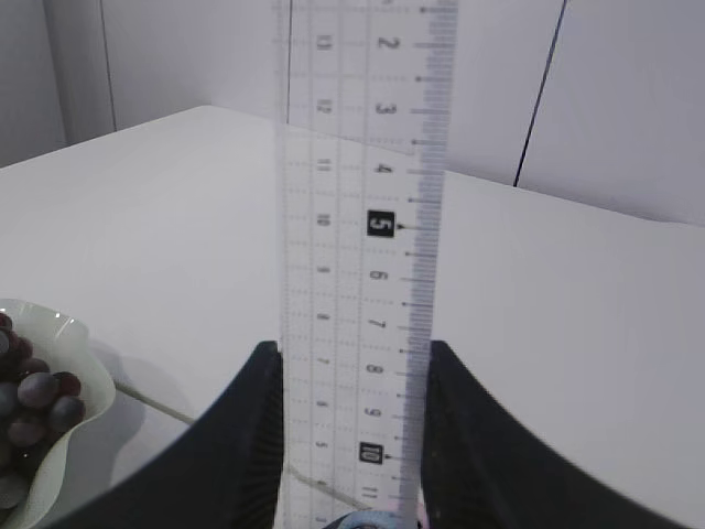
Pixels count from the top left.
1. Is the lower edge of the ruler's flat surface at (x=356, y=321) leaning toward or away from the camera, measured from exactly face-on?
Away from the camera.
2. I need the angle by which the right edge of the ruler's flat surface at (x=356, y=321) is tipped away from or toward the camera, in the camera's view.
10 deg toward the camera.
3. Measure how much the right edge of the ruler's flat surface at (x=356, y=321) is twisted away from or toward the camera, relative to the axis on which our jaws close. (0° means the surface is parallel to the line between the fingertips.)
11 deg toward the camera.
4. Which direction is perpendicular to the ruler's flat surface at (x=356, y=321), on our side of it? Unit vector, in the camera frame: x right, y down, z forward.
[-0.17, 0.32, -0.93]
